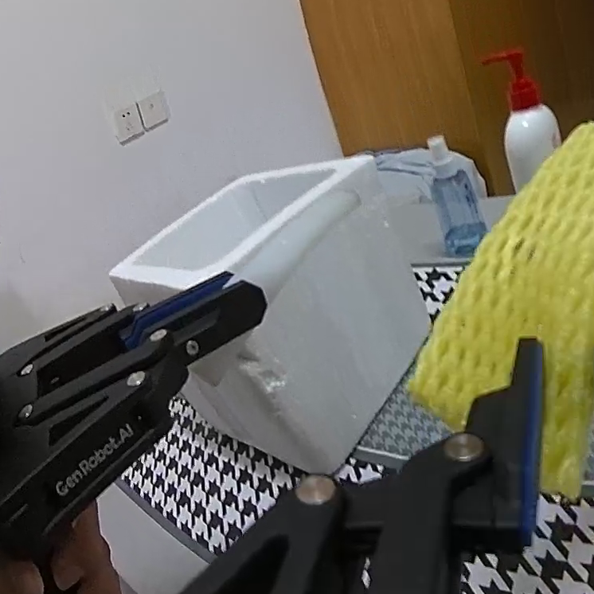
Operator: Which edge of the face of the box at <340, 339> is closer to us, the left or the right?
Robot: the left edge
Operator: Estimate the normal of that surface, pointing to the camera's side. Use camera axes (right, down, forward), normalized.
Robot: (0.64, 0.06, -0.76)
